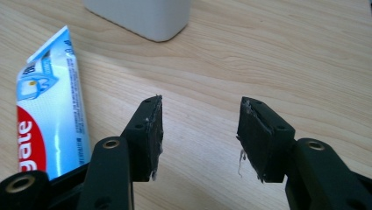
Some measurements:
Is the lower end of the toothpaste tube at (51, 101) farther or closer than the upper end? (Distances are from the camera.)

Closer.

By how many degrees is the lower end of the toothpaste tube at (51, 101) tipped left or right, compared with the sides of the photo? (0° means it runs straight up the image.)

Left by 2 degrees.

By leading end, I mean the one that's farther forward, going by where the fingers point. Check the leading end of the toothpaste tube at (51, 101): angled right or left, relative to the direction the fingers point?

Left.

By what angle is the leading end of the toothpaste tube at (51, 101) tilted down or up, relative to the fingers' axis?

Up by 37 degrees.

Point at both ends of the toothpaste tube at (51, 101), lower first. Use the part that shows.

(48, 179) and (54, 24)

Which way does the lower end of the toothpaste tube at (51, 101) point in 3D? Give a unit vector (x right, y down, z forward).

x=0.35, y=0.77, z=-0.54

